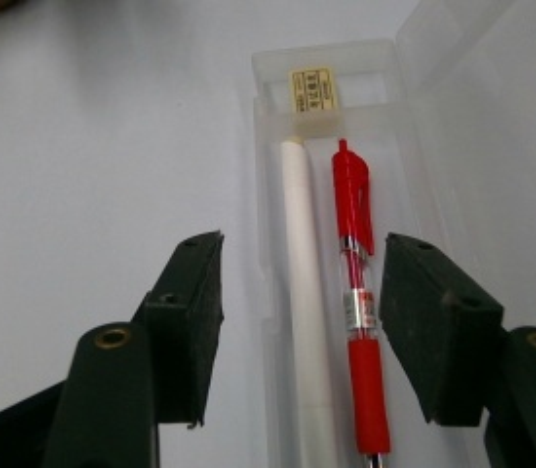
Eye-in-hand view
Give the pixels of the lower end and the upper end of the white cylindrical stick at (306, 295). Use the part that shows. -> (319, 467) and (293, 140)
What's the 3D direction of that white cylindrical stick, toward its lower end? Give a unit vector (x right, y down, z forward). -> (0.05, 0.93, -0.37)
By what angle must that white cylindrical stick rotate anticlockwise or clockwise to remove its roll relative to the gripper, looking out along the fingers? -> turn it 3° clockwise
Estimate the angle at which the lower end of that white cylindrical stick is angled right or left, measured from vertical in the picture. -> 5° right
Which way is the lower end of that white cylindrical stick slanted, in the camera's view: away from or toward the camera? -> toward the camera
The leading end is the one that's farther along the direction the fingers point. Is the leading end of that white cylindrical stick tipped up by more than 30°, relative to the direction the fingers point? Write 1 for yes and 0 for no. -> 1
